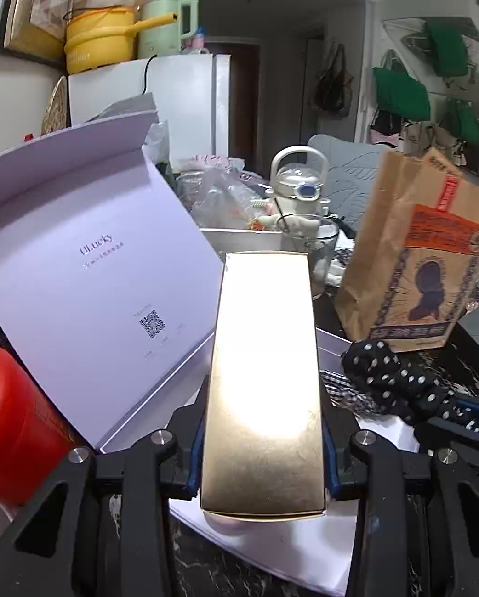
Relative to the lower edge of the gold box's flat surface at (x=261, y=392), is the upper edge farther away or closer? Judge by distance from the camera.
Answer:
farther away
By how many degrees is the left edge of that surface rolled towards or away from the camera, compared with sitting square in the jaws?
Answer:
away from the camera by 1 degree
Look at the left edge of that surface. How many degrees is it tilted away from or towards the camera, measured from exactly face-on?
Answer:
0 degrees
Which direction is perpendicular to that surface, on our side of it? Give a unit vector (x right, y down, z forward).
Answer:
[-0.06, -0.59, -0.81]
